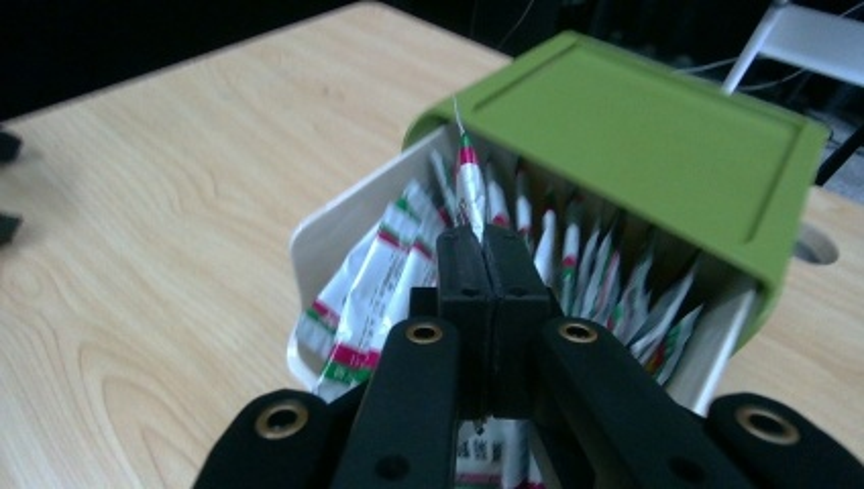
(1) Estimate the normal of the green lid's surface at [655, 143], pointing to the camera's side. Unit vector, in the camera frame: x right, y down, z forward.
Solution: x=0.08, y=-0.69, z=-0.72
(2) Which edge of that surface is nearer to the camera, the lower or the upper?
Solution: The lower edge.
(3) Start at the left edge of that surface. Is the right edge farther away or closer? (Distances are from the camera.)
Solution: Farther away.
